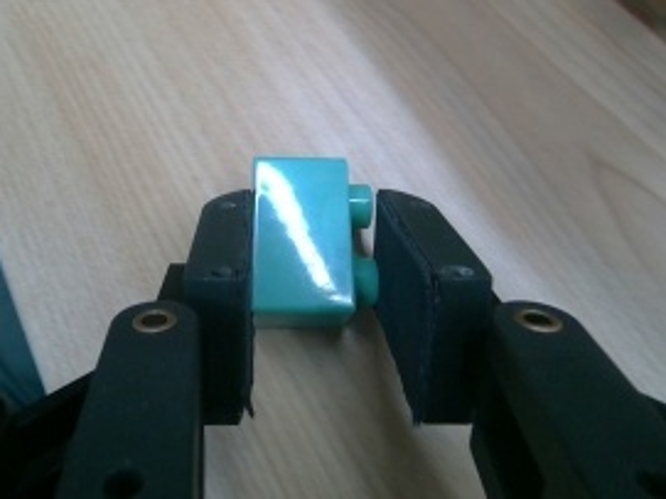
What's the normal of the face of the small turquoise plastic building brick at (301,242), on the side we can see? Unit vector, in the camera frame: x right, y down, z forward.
x=0.10, y=-0.36, z=-0.93
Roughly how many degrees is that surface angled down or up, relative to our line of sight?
Up by 22°
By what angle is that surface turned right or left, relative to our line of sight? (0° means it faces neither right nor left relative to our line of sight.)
Right by 3°
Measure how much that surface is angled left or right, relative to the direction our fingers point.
Left by 1°
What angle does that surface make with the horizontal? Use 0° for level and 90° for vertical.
6°
